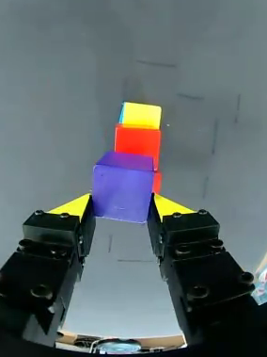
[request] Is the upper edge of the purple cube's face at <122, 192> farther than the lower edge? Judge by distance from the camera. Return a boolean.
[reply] False
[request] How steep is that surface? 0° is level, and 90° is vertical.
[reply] 7°.
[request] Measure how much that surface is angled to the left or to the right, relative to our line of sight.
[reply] To the left by 8°.
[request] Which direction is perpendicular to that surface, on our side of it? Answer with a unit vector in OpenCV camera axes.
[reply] (-0.07, 0.35, -0.93)
